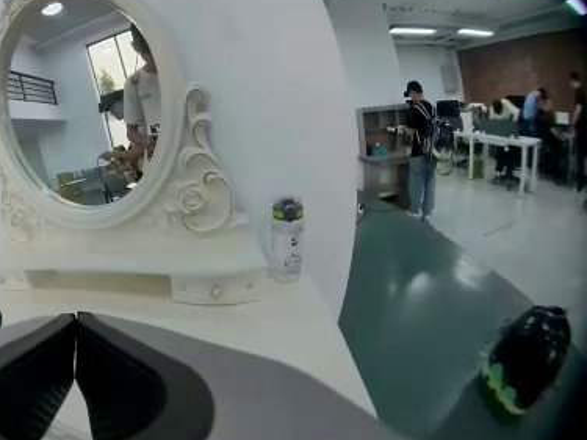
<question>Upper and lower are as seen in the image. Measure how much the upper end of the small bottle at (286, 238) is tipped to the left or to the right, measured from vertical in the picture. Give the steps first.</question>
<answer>Ends: upper (288, 198); lower (281, 279)
Result: right by 5°</answer>
